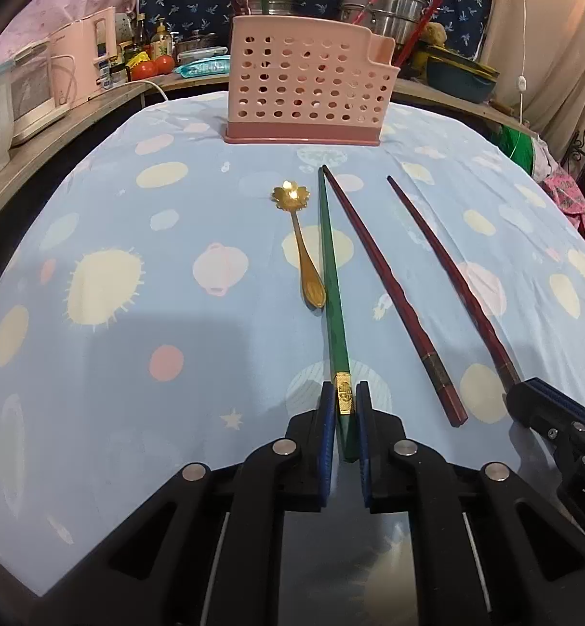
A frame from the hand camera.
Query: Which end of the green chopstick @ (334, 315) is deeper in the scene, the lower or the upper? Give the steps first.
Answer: Ends: upper (319, 167); lower (351, 462)
Axis, lower to upper (right, down, forward): (0.00, -0.80, 0.61)
Result: The upper end.
